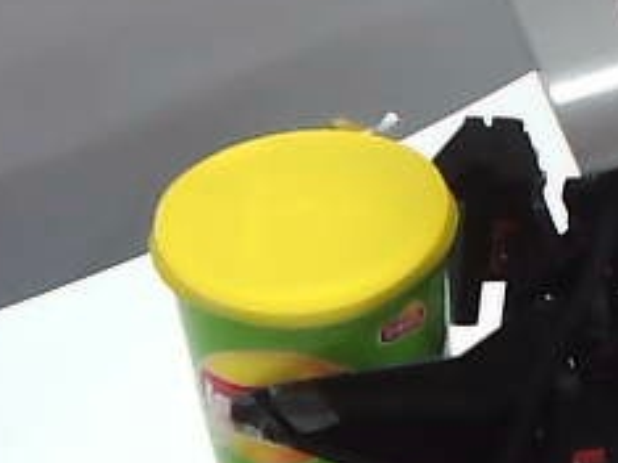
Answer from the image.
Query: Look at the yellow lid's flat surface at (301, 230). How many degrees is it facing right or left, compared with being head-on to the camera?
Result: Left by 4 deg.
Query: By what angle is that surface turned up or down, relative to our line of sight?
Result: Up by 50 deg.
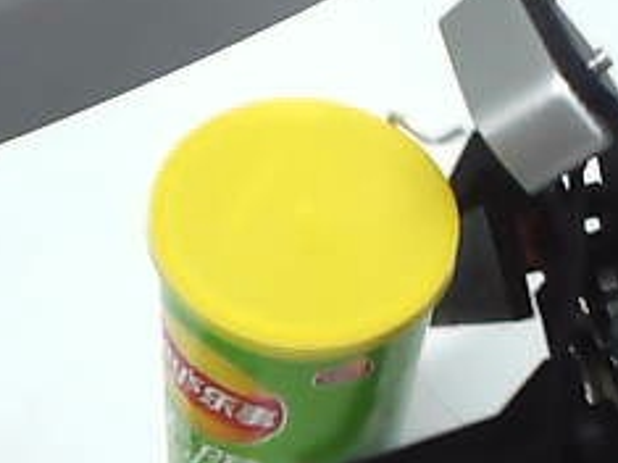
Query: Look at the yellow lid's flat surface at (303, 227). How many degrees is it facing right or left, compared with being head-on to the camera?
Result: Right by 5 deg.
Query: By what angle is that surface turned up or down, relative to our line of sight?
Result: Up by 37 deg.
